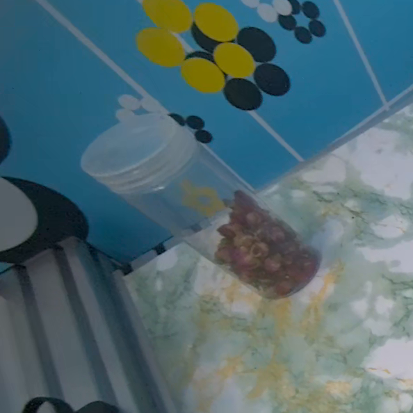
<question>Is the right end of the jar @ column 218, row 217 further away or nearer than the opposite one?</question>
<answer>further away</answer>
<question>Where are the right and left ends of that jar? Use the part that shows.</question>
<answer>column 301, row 288 and column 112, row 126</answer>
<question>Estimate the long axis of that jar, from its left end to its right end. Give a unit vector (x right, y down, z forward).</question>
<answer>x=0.58, y=0.63, z=0.51</answer>
